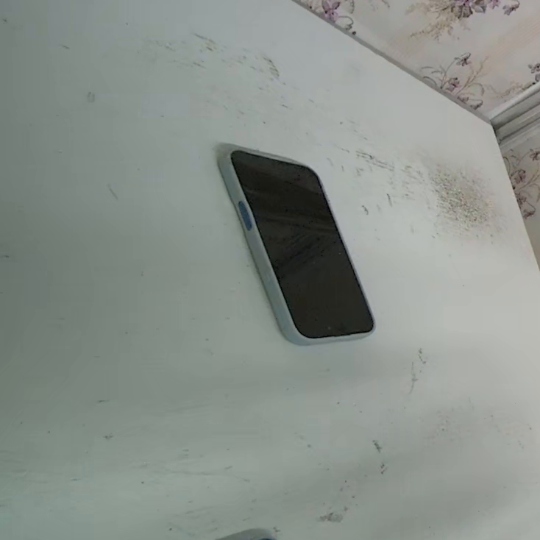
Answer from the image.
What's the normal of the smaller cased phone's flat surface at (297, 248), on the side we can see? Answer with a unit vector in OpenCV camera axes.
[0.55, -0.42, -0.73]
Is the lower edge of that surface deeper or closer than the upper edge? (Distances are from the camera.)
Closer.
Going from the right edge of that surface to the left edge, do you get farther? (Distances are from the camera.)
No.
